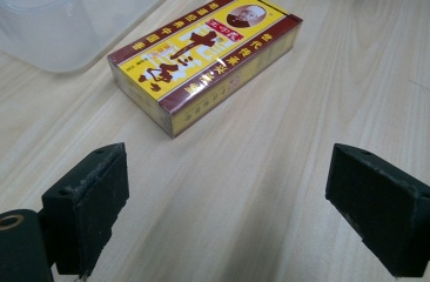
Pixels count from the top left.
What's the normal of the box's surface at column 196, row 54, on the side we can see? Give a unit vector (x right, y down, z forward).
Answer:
[0.08, -0.50, -0.86]
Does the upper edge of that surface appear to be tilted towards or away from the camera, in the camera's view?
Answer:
Away from the camera.
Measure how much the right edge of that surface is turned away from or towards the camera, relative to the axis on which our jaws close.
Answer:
2 degrees away from the camera.
